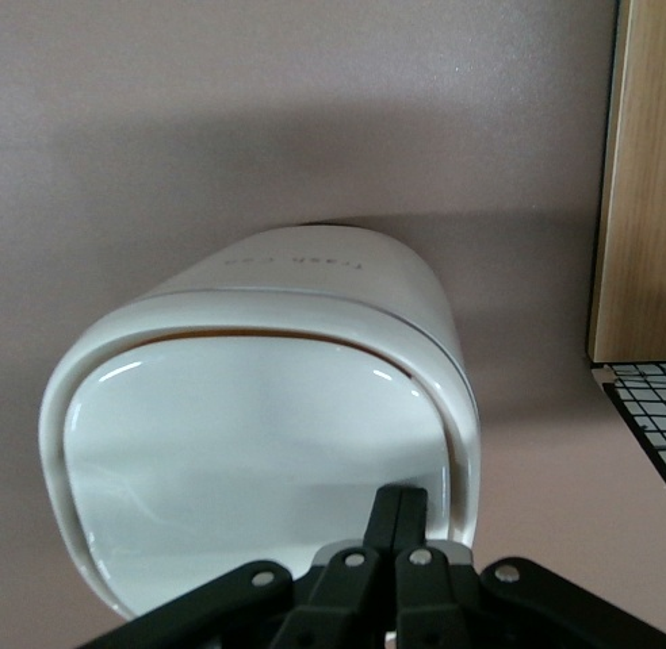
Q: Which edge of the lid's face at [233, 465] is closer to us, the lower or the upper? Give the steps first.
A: Normal (right, down, forward): [-0.17, 0.35, -0.92]
Result: the upper edge
